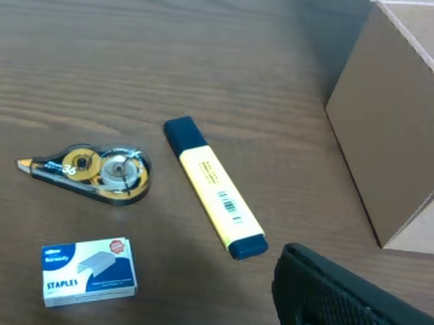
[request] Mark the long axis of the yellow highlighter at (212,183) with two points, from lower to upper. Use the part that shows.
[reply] (252,257) and (175,116)
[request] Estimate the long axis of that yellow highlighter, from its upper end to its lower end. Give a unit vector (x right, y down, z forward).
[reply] x=0.41, y=0.74, z=-0.54
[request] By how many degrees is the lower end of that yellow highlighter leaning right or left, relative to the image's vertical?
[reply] 29 deg right.
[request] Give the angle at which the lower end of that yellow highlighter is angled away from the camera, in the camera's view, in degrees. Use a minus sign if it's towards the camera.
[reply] -31
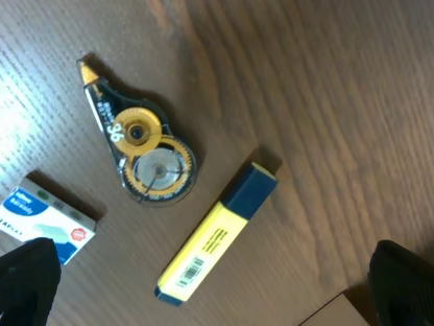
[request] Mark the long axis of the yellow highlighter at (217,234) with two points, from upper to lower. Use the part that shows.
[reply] (267,171) and (162,302)
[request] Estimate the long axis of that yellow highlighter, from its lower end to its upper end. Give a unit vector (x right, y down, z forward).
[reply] x=0.60, y=-0.78, z=-0.19
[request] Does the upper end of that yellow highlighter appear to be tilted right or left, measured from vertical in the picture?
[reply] Right.
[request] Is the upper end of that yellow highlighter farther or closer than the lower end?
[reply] Closer.
